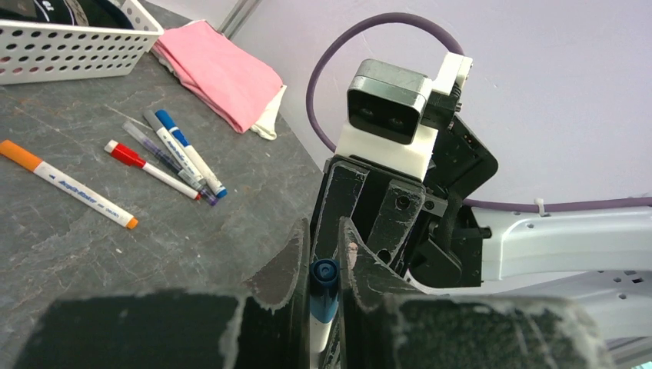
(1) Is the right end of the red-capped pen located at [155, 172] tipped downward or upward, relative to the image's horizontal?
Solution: down
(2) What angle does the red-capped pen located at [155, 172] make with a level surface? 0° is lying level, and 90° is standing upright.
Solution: 2°
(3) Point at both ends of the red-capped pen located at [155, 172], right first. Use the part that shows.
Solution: [199, 197] and [107, 144]
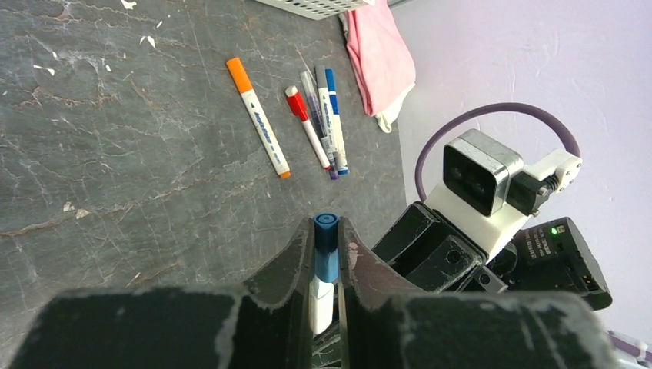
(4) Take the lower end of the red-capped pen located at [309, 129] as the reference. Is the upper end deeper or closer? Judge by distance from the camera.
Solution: closer
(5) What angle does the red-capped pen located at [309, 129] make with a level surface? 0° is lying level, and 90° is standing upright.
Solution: 3°
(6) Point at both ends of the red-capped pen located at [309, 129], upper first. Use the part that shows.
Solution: [289, 87] and [327, 169]
